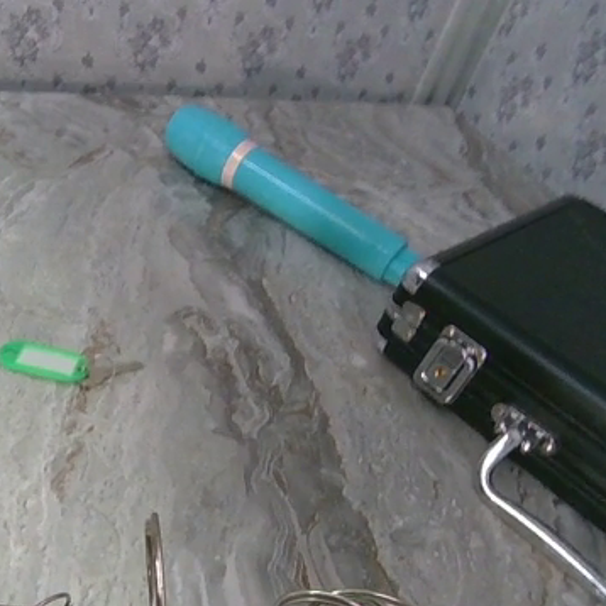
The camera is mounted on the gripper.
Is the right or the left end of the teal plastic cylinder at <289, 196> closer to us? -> The right end
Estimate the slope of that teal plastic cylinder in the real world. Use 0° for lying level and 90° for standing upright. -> 4°
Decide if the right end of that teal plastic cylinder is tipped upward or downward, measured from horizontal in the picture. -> Down
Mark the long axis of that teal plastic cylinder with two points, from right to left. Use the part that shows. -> <408, 272> and <169, 120>
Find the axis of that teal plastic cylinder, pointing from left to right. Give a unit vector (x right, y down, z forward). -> [0.79, 0.56, -0.22]
